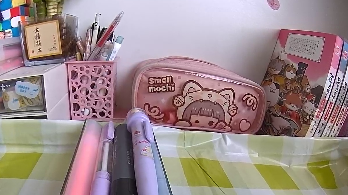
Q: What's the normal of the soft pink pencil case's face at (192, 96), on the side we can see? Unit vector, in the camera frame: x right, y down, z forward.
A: (0.18, 0.25, -0.95)
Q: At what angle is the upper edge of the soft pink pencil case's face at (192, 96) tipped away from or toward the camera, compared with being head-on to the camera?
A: Toward the camera by 15°
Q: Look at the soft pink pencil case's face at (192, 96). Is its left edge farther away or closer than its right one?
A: Closer
